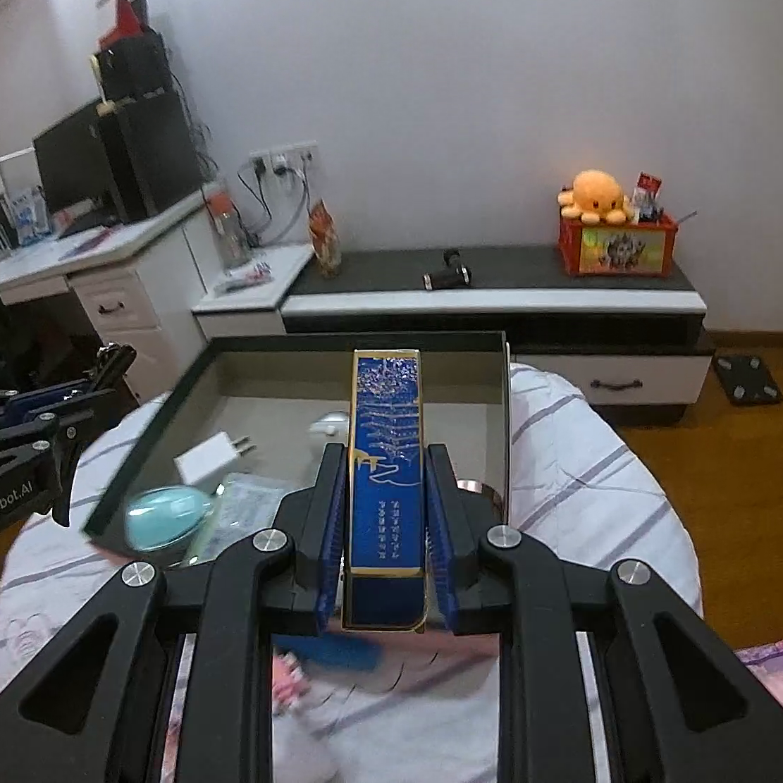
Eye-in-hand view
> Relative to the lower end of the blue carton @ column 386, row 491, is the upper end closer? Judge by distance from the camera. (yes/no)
no
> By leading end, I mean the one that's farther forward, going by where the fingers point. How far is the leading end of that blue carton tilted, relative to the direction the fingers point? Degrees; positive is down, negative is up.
-38
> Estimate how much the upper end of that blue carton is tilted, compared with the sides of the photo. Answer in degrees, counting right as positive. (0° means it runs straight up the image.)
1
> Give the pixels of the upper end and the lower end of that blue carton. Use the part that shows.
column 387, row 350 and column 384, row 630
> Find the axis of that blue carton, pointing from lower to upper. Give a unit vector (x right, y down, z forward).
x=0.00, y=-0.86, z=0.52
